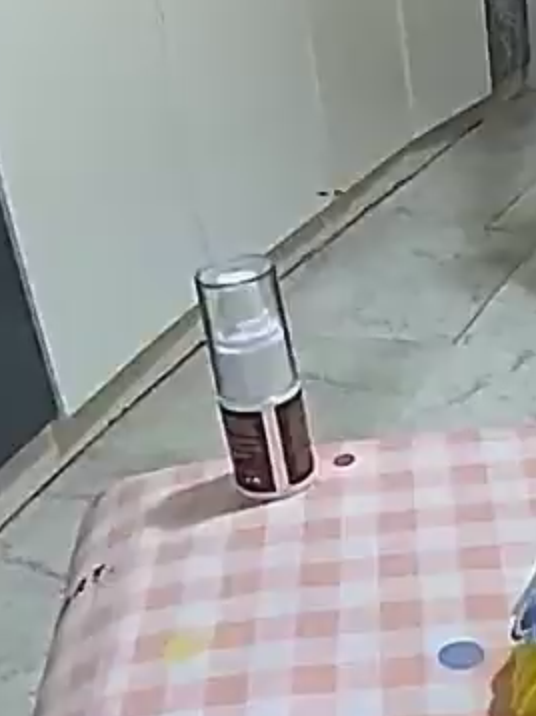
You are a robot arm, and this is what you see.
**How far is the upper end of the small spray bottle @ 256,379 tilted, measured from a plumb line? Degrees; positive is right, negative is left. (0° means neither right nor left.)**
-2

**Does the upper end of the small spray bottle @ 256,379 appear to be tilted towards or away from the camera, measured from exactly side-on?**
Towards the camera

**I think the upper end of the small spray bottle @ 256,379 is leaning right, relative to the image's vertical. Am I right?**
Nope

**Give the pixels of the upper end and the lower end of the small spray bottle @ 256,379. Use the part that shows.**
229,261 and 283,496

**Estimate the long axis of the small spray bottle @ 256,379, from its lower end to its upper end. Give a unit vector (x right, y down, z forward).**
x=-0.21, y=-0.94, z=-0.26

